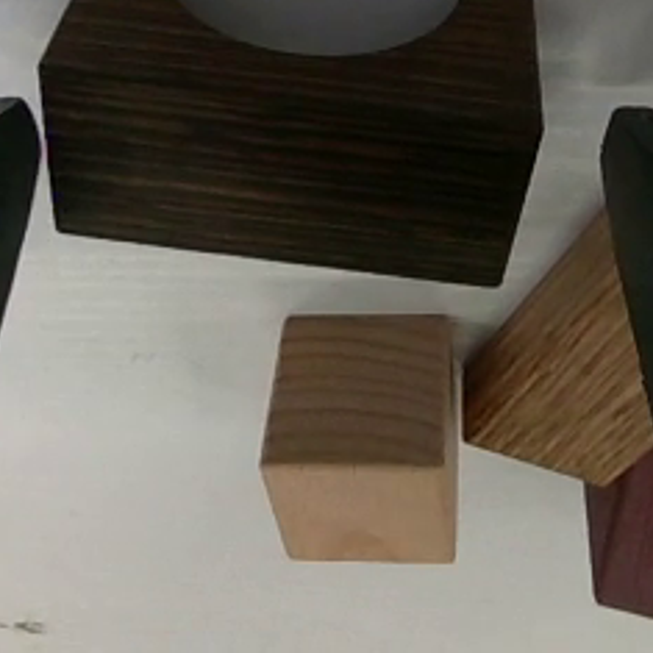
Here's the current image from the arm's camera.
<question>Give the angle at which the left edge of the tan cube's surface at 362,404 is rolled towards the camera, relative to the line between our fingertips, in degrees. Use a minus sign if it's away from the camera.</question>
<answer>-5</answer>
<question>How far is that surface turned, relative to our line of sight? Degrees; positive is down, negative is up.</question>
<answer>-33</answer>
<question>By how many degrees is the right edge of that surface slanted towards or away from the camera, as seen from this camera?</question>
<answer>towards by 6°</answer>
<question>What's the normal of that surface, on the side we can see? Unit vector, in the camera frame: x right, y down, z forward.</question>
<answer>(-0.11, -0.60, -0.79)</answer>
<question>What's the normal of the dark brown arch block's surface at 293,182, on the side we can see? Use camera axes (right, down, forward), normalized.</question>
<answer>(-0.09, 0.79, -0.61)</answer>
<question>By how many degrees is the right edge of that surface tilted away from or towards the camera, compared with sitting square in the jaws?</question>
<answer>towards by 4°</answer>
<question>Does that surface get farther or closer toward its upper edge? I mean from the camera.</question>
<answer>closer</answer>
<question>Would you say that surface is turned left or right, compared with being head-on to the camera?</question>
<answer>left</answer>
